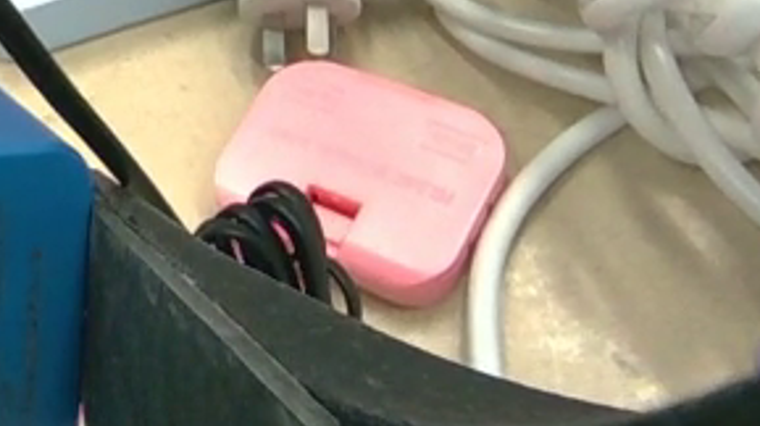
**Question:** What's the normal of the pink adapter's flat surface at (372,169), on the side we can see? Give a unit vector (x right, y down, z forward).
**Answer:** (-0.01, -0.48, -0.87)

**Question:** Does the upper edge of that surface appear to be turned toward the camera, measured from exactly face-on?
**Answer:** no

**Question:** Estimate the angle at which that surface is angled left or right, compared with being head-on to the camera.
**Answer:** left by 1 degree

